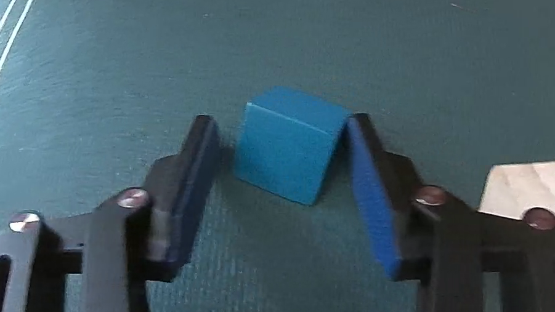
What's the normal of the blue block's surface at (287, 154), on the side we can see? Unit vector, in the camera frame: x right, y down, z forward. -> [-0.34, 0.29, -0.90]
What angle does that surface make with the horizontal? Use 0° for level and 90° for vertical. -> 40°
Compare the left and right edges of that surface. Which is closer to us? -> the right edge
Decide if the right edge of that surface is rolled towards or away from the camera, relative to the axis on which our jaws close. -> towards the camera
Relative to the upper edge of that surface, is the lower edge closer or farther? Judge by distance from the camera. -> farther
